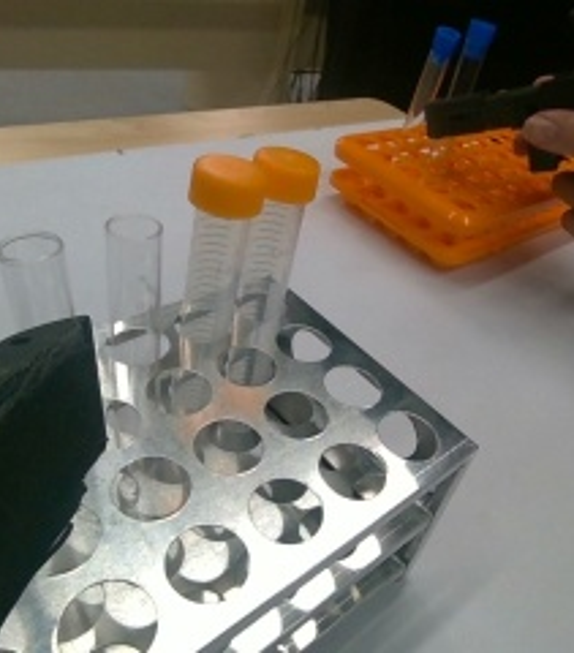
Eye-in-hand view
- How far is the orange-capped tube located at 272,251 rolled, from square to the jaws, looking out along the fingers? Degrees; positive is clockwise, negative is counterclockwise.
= 15
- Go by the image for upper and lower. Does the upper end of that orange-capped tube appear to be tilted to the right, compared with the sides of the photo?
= yes
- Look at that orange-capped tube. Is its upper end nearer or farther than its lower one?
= nearer
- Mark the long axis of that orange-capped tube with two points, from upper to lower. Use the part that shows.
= 297,150 and 249,349
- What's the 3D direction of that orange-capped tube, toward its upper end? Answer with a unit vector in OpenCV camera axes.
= (0.23, -0.84, -0.49)
